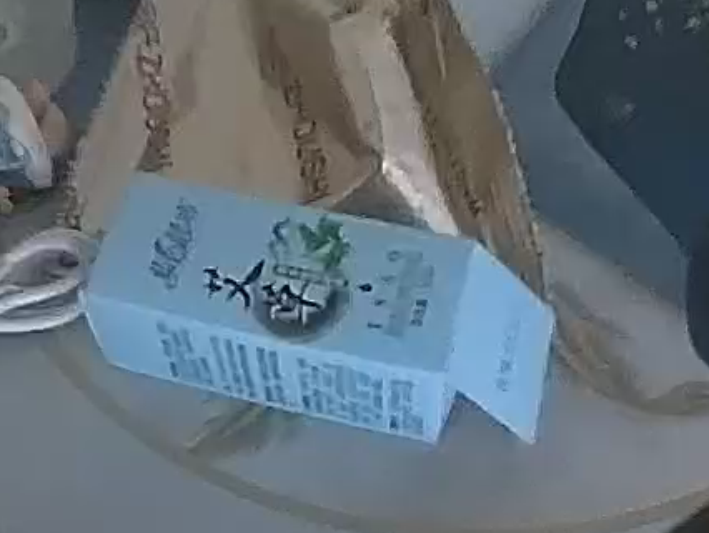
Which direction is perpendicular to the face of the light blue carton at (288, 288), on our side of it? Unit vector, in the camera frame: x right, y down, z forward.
x=-0.03, y=-0.47, z=-0.88
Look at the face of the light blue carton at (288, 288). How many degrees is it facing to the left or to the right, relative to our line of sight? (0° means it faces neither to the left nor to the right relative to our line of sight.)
Left by 5 degrees.
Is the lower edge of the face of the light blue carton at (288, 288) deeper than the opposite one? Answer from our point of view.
No.
